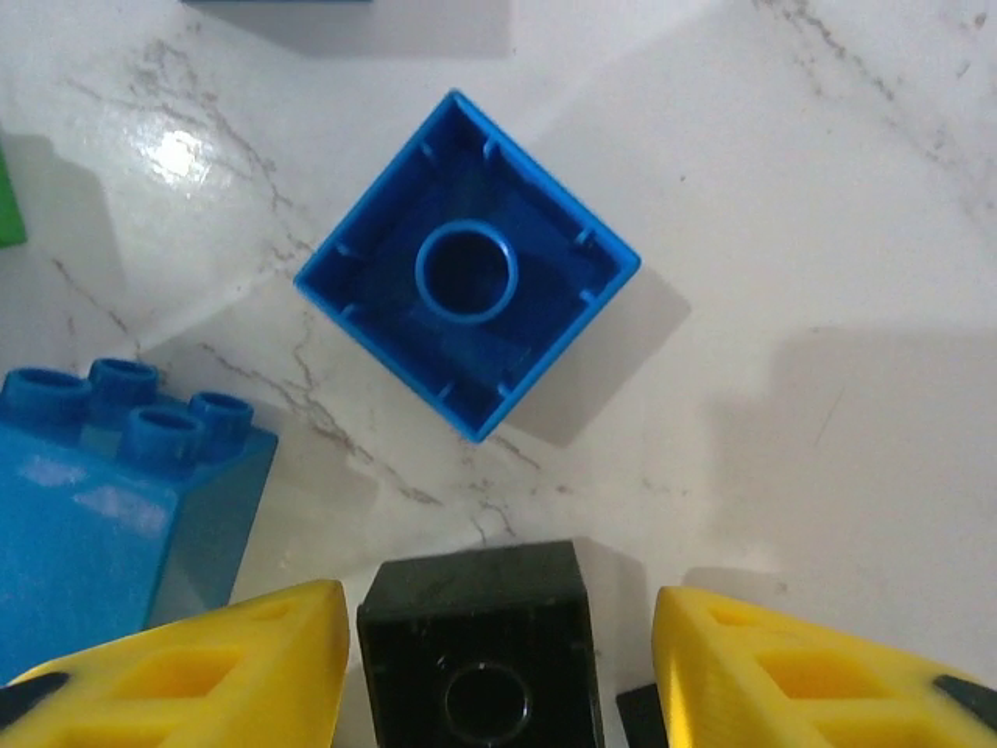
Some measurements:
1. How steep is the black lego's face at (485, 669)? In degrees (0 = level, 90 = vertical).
1 deg
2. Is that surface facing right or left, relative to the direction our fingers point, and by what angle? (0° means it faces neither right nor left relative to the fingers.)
1 deg left
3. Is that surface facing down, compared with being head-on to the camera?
yes
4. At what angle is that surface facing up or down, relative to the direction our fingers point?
18 deg up
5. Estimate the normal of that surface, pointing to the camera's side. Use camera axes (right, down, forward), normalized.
[-0.03, 0.10, -0.99]
